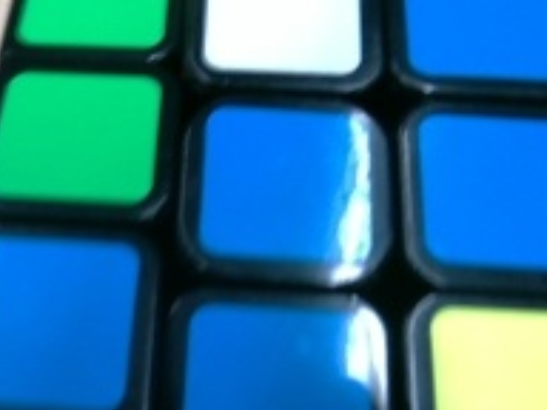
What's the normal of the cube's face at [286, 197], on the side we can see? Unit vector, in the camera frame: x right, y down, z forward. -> [0.12, -0.51, -0.85]
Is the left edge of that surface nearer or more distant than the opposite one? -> nearer
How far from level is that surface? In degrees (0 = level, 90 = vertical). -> 1°
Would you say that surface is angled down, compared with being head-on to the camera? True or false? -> false
